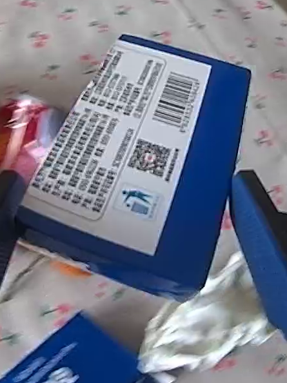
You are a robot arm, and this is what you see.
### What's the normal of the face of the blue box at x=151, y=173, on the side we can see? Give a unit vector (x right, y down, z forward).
[0.13, -0.45, -0.89]

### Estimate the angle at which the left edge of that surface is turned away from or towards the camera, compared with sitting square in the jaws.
towards by 4°

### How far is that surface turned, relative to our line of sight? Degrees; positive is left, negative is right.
-9

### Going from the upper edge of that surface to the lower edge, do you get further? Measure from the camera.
nope

